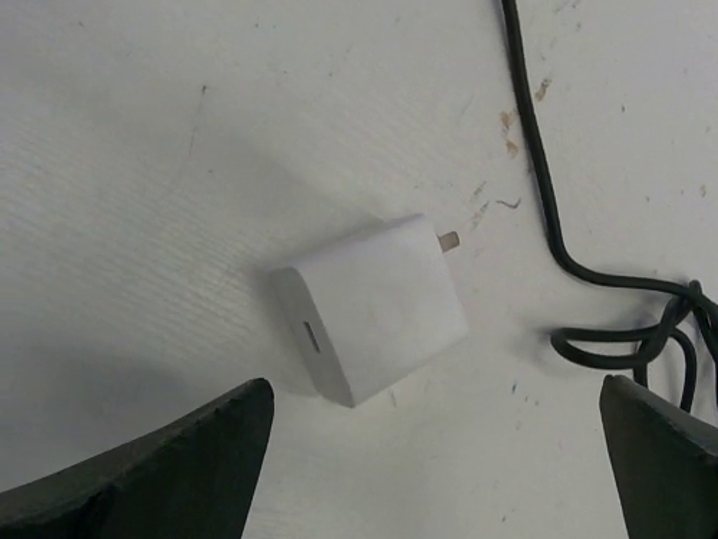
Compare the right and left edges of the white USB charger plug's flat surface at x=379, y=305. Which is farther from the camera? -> The right edge.
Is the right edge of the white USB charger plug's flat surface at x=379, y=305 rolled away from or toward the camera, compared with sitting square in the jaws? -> Away from the camera.
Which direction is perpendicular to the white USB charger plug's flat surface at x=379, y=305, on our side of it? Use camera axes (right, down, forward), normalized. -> x=0.45, y=-0.07, z=-0.89
